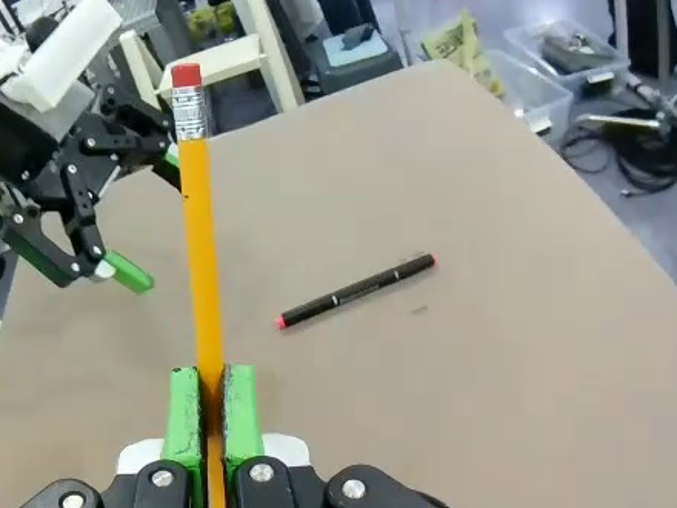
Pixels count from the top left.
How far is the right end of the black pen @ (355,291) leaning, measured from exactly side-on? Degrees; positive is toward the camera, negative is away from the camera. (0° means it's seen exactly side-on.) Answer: -6
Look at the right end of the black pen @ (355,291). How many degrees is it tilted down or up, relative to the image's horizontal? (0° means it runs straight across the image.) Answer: up by 22°
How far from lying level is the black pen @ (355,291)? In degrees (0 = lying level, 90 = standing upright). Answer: 1°
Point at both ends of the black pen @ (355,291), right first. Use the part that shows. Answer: (434,258) and (276,323)
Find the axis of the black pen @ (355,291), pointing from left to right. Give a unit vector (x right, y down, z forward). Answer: x=0.92, y=-0.37, z=0.10
